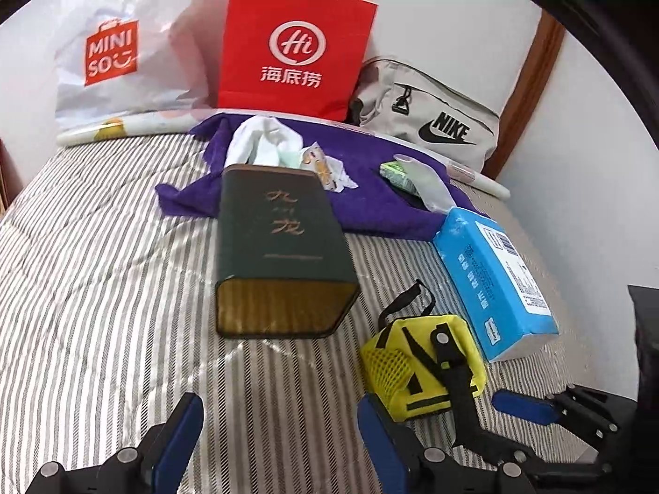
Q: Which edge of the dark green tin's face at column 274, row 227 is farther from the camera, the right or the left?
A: Right.
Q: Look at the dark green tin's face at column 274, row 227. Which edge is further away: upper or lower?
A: Upper.
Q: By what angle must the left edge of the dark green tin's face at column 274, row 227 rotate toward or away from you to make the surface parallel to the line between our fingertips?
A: Turn it 8° away from me.
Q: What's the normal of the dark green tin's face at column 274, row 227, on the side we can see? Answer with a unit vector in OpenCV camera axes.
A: (0.28, -0.71, -0.64)
